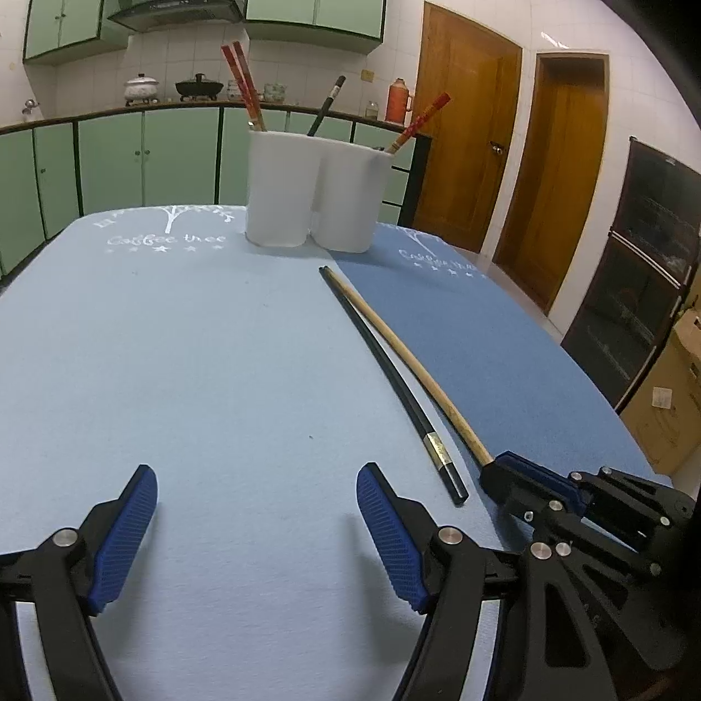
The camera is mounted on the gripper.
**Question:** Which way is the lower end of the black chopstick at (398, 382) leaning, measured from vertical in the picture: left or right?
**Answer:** Right.

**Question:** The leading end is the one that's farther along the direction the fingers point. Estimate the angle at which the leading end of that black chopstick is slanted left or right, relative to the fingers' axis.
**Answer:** Left by 9°.

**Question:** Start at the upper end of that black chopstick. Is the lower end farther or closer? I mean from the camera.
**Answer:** Closer.

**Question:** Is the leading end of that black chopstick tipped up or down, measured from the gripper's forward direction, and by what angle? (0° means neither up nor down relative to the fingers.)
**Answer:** Up by 27°.

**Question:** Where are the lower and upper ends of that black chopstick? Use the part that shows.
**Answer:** (464, 503) and (319, 268)

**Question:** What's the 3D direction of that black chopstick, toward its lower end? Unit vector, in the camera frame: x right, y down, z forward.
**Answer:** x=0.35, y=0.60, z=-0.71

